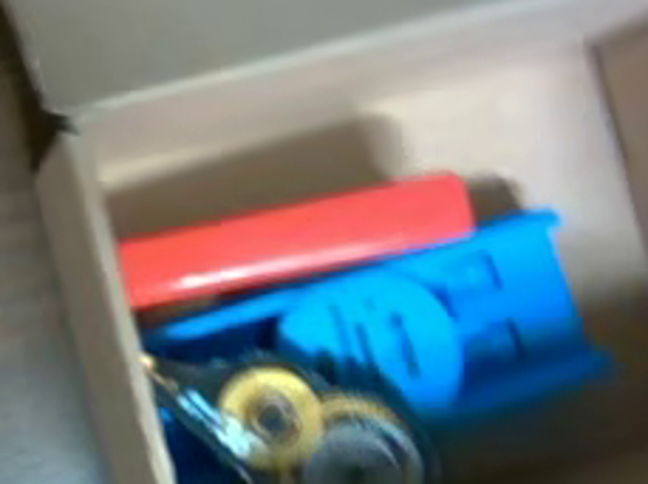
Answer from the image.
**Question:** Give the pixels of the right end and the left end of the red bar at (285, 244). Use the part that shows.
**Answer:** (470, 202) and (123, 280)

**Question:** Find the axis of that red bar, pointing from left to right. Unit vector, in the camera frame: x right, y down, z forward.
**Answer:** (0.93, -0.23, 0.30)

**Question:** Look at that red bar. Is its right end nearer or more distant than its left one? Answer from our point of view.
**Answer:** more distant

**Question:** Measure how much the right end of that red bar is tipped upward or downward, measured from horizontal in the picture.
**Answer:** 13° upward

